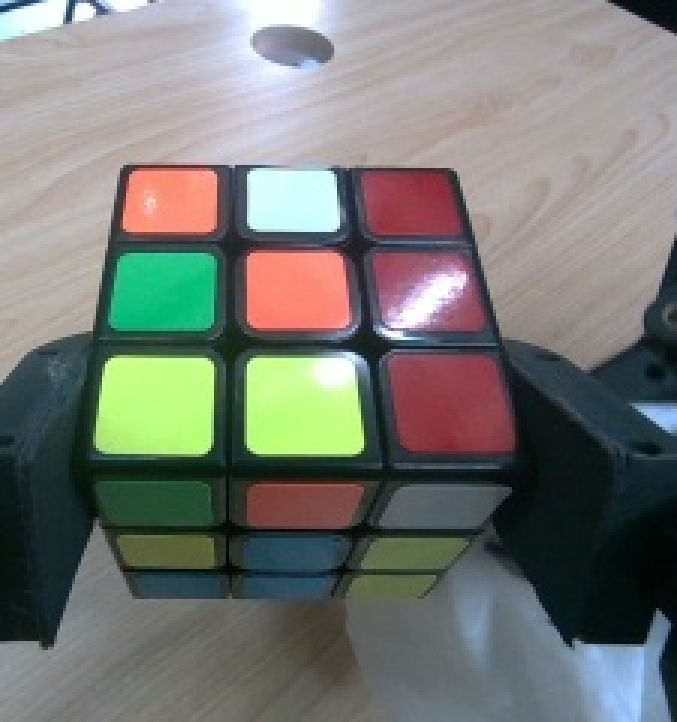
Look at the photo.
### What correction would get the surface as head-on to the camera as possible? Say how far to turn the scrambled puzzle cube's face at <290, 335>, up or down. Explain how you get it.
Normal (right, down, forward): [0.16, -0.55, -0.82]
Result: turn it down by 36°

